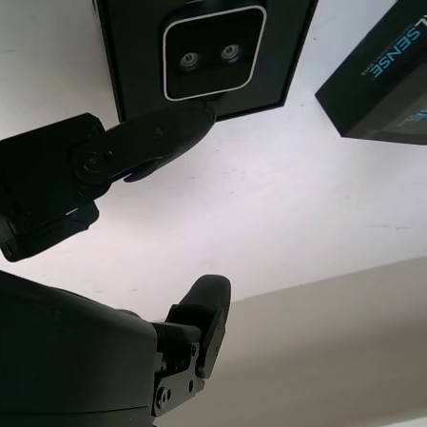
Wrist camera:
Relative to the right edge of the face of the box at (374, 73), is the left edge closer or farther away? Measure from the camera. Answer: Farther away
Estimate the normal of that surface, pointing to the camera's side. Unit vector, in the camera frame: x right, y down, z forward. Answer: (-0.77, 0.06, -0.64)
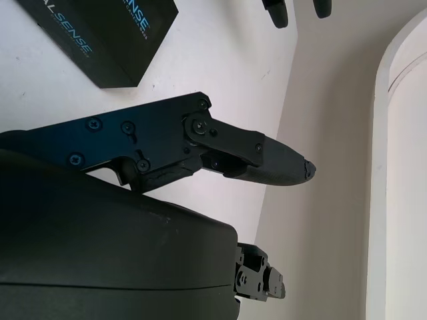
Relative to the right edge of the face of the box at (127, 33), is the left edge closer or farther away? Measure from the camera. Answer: Closer
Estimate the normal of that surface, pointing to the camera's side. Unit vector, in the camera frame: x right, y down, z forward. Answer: (0.87, 0.12, -0.47)
